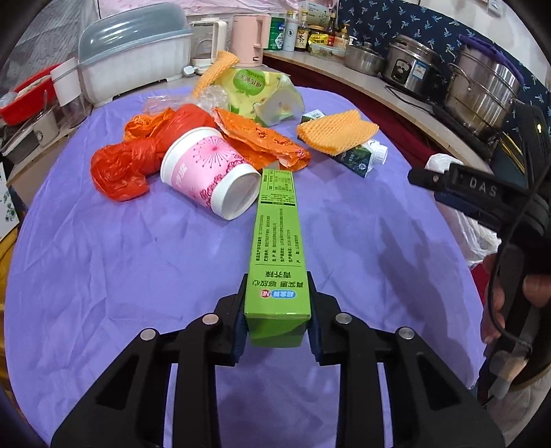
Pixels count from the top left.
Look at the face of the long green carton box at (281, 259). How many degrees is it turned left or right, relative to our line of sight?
4° right
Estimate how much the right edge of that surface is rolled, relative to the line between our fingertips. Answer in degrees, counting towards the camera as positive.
-2
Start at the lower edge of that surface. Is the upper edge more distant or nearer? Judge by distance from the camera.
more distant
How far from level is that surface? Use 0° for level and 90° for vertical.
16°
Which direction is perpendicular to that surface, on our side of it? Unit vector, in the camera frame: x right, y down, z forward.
[0.04, -0.77, -0.64]
